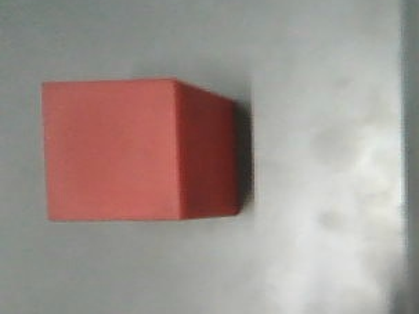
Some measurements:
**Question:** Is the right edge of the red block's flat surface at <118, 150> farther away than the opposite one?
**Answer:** nope

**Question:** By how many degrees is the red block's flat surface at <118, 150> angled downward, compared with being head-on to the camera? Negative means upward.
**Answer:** -5

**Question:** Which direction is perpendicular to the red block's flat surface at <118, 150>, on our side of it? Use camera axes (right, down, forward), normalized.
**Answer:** x=-0.45, y=-0.08, z=-0.89

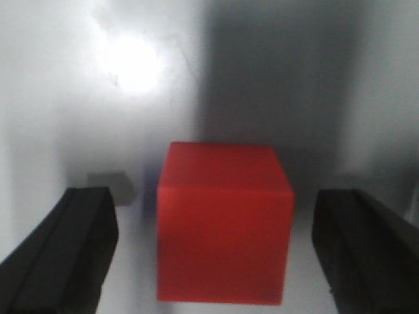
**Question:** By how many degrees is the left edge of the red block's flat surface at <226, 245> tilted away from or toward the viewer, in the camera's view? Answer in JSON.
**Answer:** {"direction": "toward", "degrees": 2}

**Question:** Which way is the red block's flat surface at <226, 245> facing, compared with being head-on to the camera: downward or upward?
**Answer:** down

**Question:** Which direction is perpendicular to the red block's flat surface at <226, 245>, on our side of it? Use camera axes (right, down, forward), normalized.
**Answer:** x=0.00, y=0.34, z=-0.94

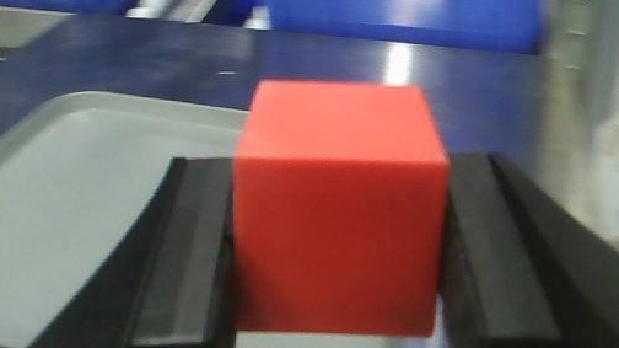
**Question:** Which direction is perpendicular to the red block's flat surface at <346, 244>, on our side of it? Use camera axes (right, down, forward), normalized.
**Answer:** x=0.01, y=0.59, z=-0.81

